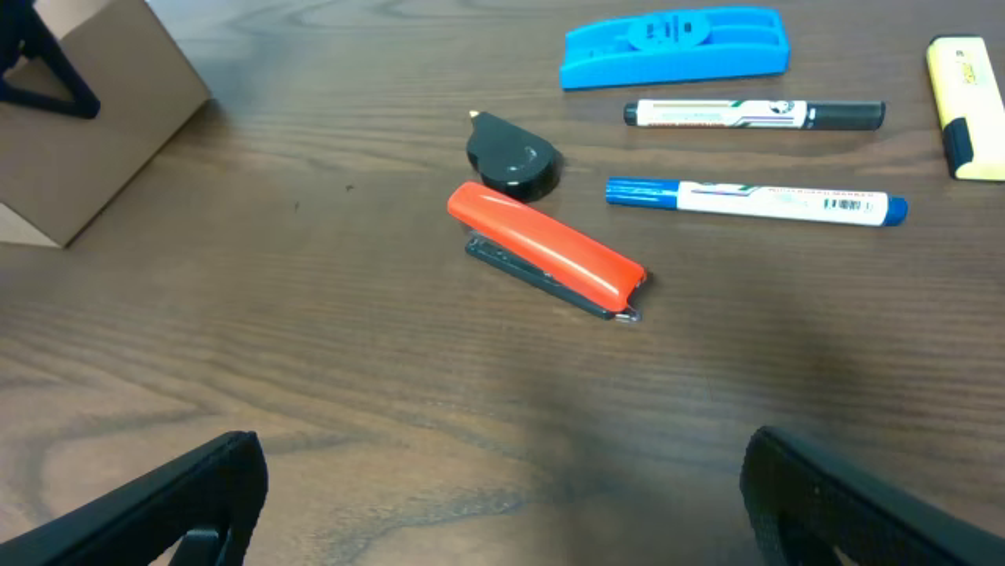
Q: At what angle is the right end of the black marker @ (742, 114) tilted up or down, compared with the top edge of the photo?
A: 1° down
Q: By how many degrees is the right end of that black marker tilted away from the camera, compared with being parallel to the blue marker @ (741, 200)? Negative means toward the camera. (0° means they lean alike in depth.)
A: 2
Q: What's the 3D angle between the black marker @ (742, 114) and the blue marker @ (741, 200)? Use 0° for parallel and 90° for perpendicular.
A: 2°
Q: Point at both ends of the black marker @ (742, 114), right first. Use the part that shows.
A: (884, 116) and (623, 113)
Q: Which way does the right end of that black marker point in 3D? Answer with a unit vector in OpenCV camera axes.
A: [0.94, 0.12, -0.32]
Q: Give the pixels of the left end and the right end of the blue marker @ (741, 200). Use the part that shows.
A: (606, 190) and (907, 212)
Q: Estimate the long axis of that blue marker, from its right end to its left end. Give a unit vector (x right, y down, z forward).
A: [-0.93, -0.14, 0.35]
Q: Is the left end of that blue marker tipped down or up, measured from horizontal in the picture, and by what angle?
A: 4° up
